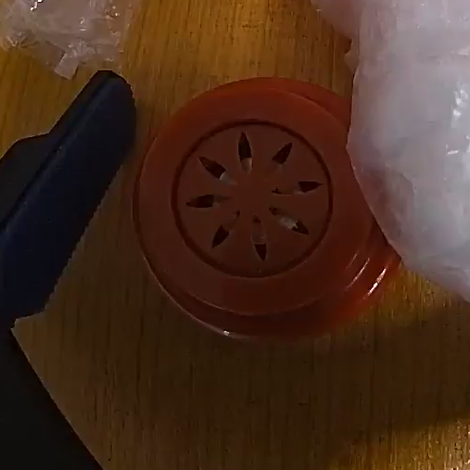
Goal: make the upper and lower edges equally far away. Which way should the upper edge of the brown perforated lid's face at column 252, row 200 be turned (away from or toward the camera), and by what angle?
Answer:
Turn it toward the camera by 6 degrees
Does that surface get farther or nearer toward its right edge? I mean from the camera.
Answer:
Nearer
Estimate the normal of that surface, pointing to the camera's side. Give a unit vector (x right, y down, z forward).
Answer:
(-0.25, -0.05, -0.97)
